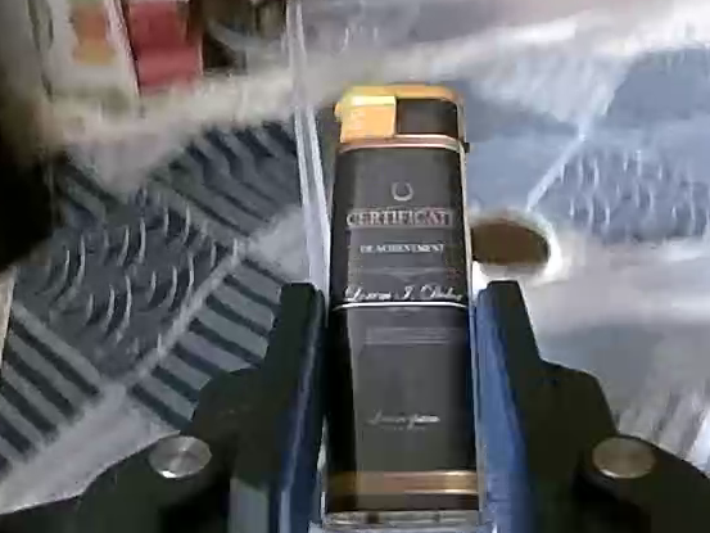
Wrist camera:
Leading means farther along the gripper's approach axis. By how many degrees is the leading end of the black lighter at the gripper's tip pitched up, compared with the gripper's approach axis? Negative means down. 34
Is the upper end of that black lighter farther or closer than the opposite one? Farther.
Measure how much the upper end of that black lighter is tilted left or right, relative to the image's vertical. Left by 1°.
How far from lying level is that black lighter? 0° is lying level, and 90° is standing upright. 14°.
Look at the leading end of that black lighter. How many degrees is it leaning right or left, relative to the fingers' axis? Left by 1°.
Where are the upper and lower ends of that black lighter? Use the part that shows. column 397, row 84 and column 403, row 529
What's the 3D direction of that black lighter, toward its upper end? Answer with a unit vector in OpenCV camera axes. x=0.02, y=-0.87, z=0.49
